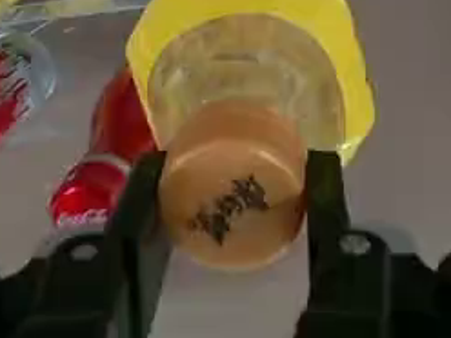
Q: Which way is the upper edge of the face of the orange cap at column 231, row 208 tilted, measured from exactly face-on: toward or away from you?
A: toward
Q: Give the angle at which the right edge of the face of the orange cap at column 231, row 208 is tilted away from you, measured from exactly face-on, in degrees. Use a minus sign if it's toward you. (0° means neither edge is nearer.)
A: -7
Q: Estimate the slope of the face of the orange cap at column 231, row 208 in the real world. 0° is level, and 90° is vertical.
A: 9°
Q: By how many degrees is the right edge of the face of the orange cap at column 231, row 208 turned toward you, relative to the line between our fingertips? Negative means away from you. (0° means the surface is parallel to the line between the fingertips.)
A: 2
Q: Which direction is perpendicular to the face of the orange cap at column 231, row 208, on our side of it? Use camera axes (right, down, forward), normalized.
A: x=-0.11, y=0.39, z=-0.92
